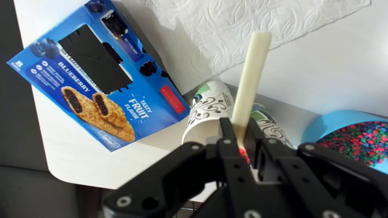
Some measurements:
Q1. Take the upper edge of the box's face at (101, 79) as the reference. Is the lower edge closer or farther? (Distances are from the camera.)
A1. Farther

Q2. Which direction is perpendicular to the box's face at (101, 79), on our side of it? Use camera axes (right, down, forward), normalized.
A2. [0.01, 0.59, -0.80]

